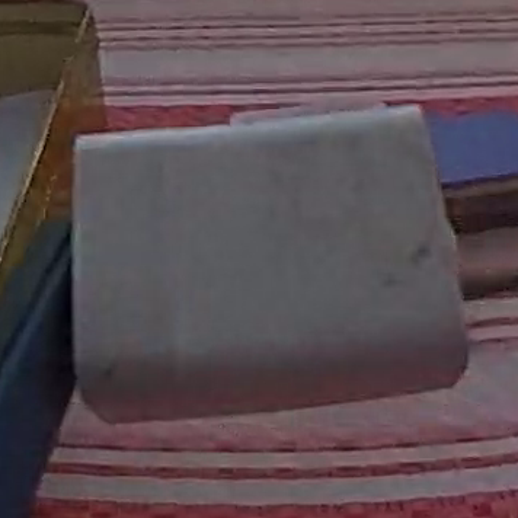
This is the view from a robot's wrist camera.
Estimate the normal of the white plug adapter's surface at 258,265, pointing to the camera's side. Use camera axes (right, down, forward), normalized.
[-0.05, -0.34, -0.94]

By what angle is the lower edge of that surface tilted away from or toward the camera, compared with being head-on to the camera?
toward by 20°

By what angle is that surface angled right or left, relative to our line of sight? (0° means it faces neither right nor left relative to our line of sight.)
left by 3°

